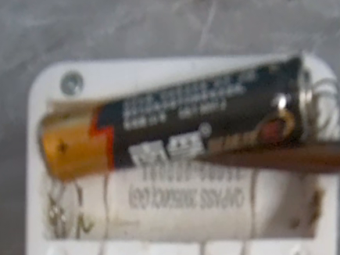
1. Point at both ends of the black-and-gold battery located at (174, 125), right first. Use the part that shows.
(312, 95) and (42, 154)
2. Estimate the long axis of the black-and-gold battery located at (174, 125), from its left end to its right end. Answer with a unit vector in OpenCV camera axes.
(0.98, -0.18, -0.12)
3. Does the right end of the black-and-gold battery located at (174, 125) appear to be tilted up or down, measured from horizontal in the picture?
Up
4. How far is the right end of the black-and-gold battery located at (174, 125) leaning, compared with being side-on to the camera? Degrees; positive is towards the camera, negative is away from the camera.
7
